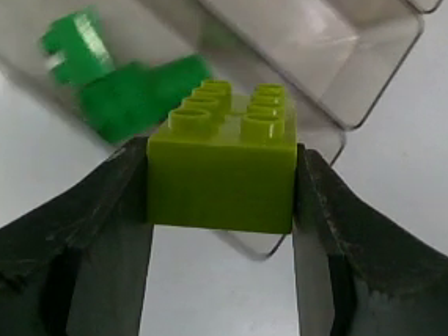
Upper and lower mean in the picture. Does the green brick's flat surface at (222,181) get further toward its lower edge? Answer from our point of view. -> Yes
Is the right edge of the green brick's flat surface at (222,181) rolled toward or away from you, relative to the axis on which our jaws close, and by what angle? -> Toward me by 3°
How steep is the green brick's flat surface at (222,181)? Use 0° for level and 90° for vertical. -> 29°
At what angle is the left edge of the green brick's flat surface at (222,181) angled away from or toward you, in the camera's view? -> Away from me by 6°
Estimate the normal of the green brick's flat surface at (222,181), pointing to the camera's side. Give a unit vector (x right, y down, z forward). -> (-0.10, 0.30, -0.95)
